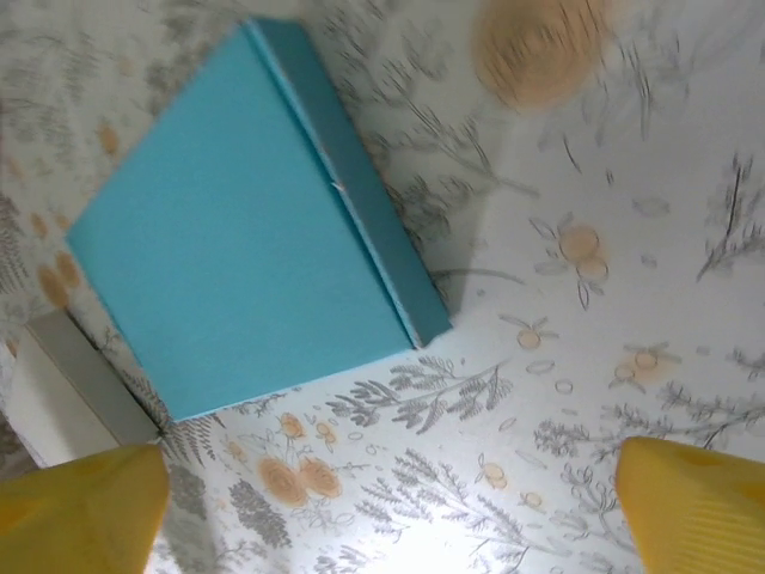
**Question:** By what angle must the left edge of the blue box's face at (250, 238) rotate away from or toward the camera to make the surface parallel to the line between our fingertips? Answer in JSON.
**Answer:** {"turn": "toward", "degrees": 29}

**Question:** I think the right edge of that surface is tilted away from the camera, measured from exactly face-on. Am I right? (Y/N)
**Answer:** N

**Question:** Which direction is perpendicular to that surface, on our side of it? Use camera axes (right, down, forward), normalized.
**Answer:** [-0.49, 0.37, -0.79]

